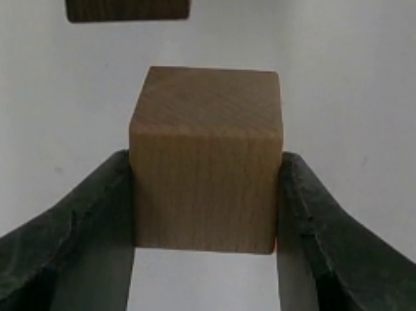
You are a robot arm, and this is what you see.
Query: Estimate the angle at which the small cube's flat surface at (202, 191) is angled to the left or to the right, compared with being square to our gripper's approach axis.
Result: 0°
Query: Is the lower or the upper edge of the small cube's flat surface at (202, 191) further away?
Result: lower
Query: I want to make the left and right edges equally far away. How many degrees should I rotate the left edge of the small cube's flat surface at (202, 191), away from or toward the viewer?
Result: turn it toward the viewer by 3°
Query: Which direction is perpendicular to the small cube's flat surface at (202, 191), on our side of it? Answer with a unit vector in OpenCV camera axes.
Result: (-0.04, 0.51, -0.86)
